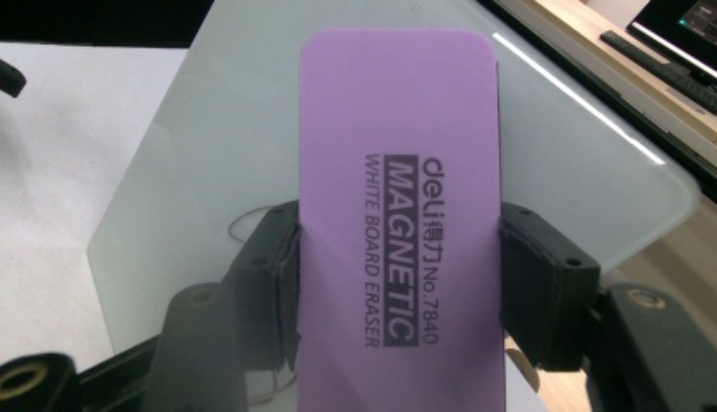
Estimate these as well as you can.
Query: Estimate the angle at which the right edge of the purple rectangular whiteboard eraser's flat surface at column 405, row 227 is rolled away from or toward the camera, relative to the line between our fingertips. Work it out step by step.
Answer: Normal (right, down, forward): (-0.06, -0.03, -1.00)
Line between the fingertips: (1.00, 0.01, -0.01)
Result: 3° toward
